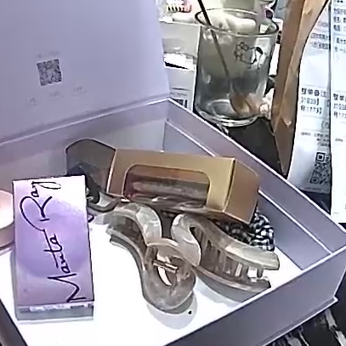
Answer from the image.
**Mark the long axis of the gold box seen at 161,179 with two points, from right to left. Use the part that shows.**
258,200 and 64,160

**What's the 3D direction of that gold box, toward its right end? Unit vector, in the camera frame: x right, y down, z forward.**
x=0.82, y=0.15, z=-0.55

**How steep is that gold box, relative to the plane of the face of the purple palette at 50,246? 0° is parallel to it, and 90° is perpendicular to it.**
34 deg

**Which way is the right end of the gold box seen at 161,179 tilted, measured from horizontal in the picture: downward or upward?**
down

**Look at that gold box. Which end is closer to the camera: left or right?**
right

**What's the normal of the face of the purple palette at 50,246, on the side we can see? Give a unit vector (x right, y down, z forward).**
x=0.17, y=-0.43, z=-0.89

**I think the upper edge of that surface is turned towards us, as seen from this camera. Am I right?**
no

